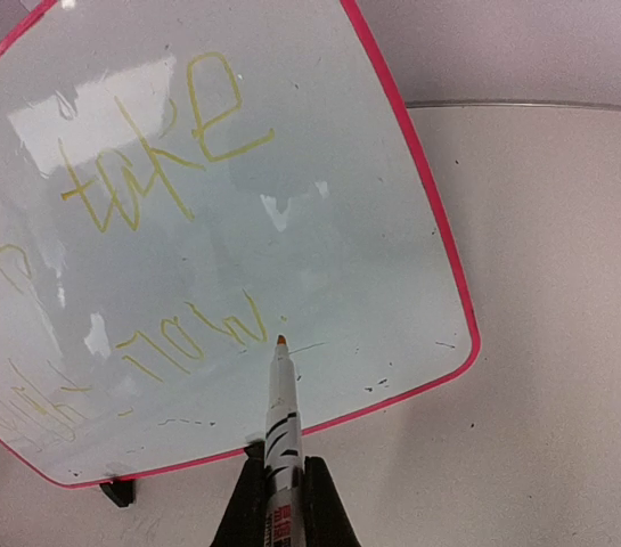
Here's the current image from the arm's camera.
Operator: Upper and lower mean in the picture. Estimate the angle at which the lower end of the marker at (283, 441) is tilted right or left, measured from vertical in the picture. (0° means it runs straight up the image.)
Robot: 0°
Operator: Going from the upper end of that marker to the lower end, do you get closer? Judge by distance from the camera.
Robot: Yep
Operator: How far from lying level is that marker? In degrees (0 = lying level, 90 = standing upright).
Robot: 29°
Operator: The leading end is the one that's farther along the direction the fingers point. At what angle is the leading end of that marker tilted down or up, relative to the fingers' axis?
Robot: 4° down
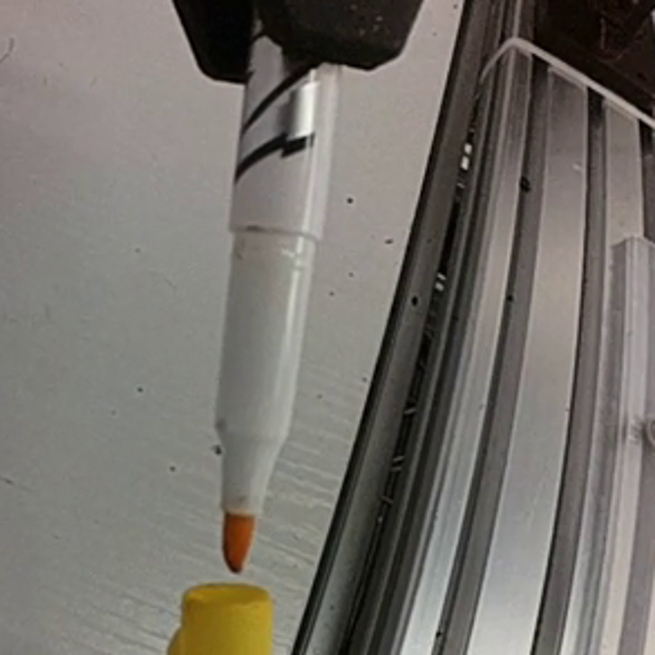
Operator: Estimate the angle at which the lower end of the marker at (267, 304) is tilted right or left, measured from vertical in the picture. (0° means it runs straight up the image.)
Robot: 6° left
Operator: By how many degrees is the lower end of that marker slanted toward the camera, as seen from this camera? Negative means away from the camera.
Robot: -2
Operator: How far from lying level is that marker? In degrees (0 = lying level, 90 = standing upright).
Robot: 34°
